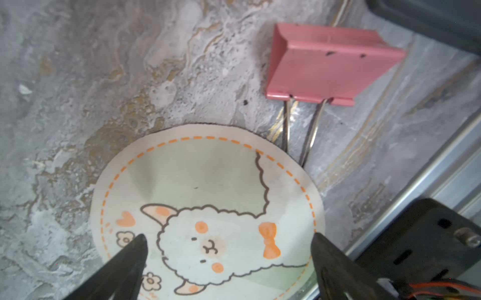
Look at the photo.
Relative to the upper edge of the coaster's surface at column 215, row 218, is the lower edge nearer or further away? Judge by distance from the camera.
further away
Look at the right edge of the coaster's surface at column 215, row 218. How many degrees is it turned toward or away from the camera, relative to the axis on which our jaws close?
0°
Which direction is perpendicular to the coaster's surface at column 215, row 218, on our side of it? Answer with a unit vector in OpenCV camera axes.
x=0.04, y=0.35, z=-0.94
